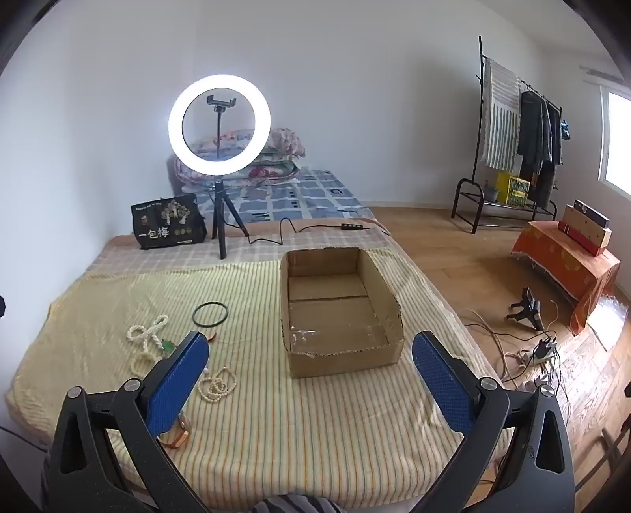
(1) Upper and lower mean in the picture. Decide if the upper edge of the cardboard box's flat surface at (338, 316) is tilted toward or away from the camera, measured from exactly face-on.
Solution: away
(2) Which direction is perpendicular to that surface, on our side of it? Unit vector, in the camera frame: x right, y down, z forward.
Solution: [0.00, -0.86, -0.51]
